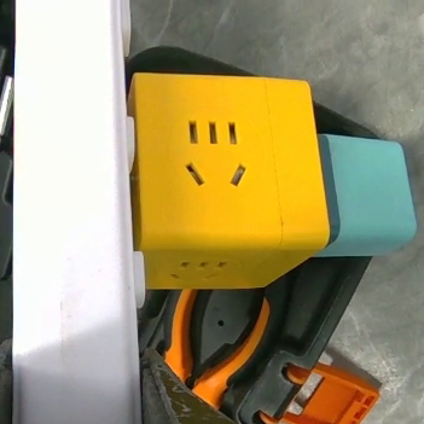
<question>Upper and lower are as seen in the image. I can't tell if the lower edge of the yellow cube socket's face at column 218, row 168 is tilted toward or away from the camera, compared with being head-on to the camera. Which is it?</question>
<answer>toward</answer>
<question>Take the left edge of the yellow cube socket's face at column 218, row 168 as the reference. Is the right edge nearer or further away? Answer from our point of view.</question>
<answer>further away</answer>
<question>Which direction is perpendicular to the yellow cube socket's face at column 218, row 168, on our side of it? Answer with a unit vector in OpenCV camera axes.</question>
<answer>[0.30, -0.35, -0.89]</answer>
